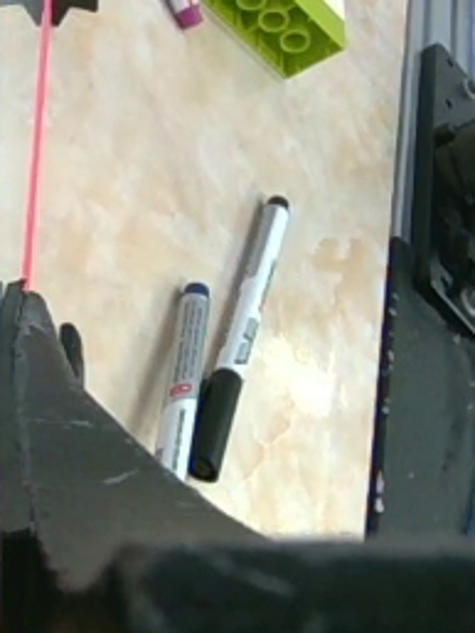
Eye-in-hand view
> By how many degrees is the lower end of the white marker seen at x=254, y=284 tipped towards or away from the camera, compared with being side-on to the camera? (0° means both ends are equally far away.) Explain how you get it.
Ends: lower x=230, y=372; upper x=278, y=197
Axis, upper to lower (right, down, forward): [-0.20, 0.68, -0.71]
Result: 47 deg towards the camera
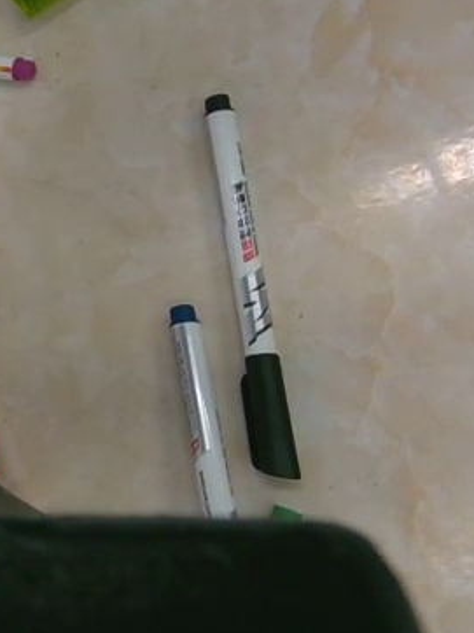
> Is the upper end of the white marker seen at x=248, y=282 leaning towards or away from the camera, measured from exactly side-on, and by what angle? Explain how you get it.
Ends: upper x=218, y=94; lower x=278, y=478
Axis, lower to upper (right, down, forward): [-0.12, -0.98, 0.15]
Result: 12 deg away from the camera
